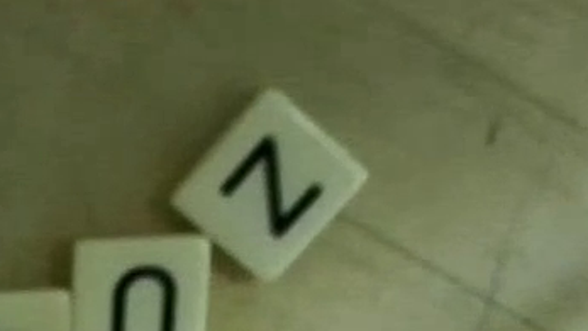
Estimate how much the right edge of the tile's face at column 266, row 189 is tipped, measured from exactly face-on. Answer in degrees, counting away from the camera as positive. 15
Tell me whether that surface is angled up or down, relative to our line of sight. down
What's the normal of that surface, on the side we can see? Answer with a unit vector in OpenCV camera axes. [0.27, 0.13, -0.95]
